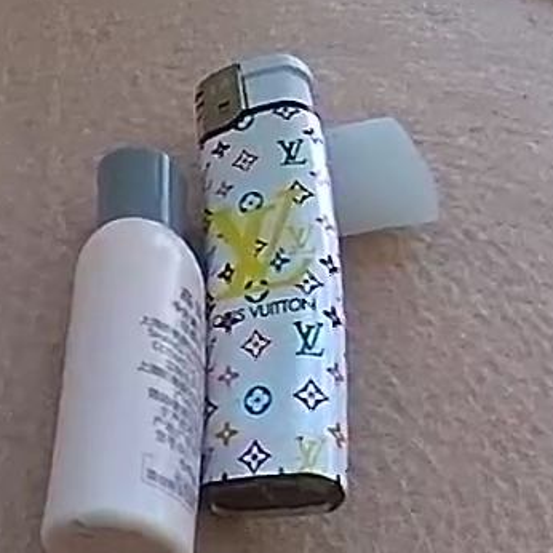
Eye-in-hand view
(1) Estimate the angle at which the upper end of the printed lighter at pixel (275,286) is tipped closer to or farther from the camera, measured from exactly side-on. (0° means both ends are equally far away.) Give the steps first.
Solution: Ends: upper (246,55); lower (278,520)
Axis, lower to upper (right, down, forward): (0.00, -0.79, 0.61)
Result: Farther by 39°
